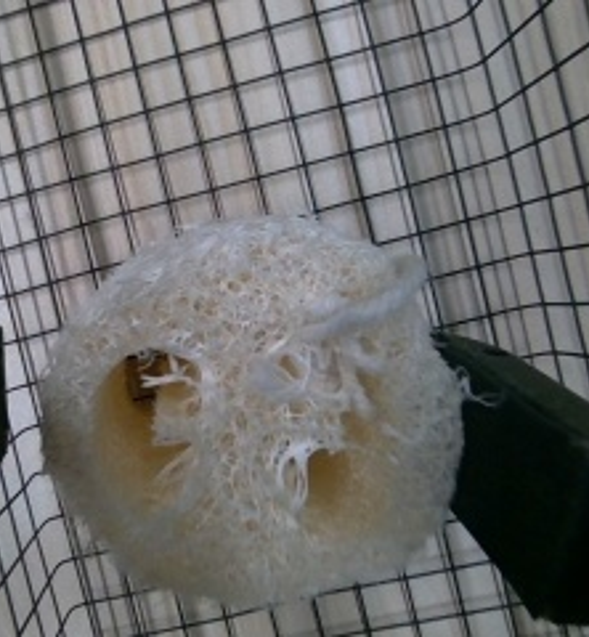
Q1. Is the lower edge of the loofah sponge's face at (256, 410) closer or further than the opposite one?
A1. further

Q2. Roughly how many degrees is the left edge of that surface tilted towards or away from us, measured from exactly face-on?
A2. towards by 3°

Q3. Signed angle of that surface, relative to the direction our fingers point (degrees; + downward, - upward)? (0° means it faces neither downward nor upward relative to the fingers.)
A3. -4

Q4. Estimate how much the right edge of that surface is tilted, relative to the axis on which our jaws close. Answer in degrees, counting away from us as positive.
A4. -7

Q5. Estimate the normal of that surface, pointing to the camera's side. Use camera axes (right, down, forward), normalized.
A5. (0.11, 0.23, -0.97)

